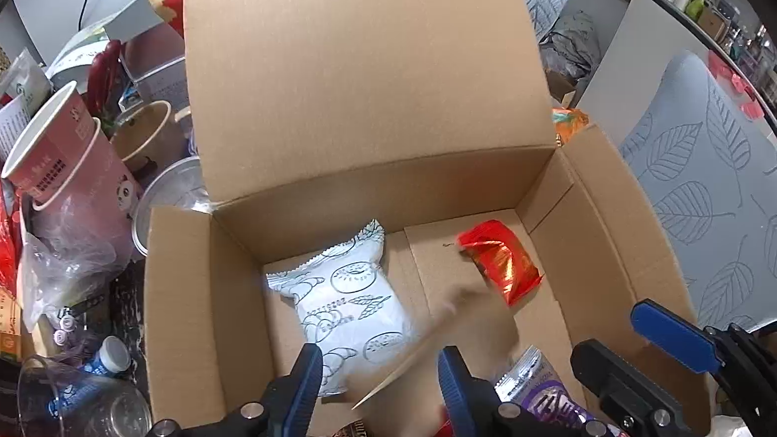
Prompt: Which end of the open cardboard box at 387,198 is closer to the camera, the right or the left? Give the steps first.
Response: Ends: right 557,172; left 220,240
Axis, left to right (right, down, forward): x=0.96, y=-0.21, z=0.19
Result: left

